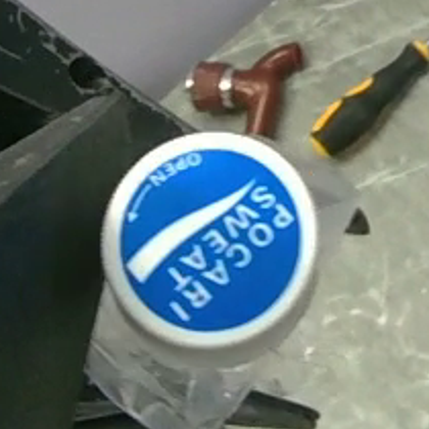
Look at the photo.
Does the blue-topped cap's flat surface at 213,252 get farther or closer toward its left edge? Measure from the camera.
Farther
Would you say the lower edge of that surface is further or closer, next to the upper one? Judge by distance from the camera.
Closer
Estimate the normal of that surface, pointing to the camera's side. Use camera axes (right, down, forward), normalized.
(-0.15, -0.24, -0.96)
